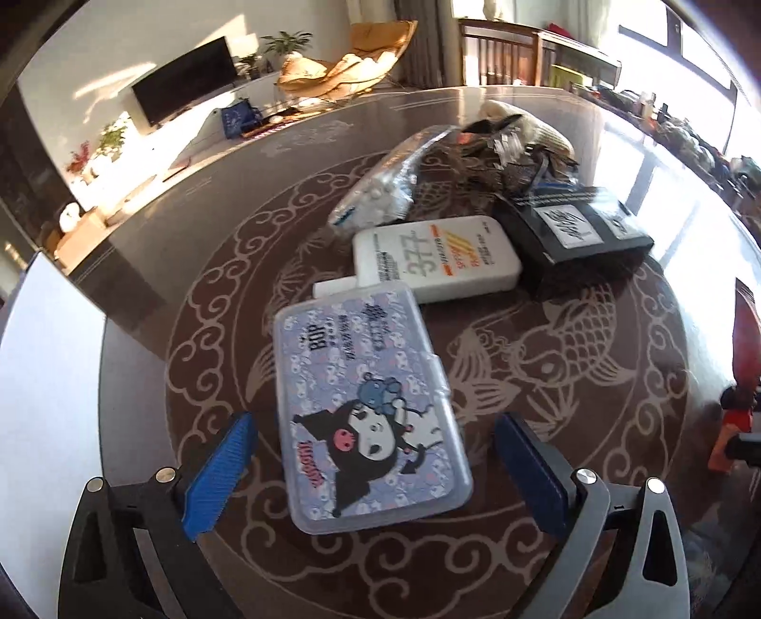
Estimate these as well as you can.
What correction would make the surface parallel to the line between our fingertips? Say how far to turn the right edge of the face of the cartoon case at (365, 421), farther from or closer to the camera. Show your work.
Normal (right, down, forward): (-0.09, -0.53, -0.84)
Line between the fingertips: (1.00, 0.01, 0.04)
Result: turn it 8 degrees farther from the camera

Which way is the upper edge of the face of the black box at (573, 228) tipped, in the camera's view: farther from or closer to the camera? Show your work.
Normal (right, down, forward): (-0.09, -0.51, -0.85)
Result: farther

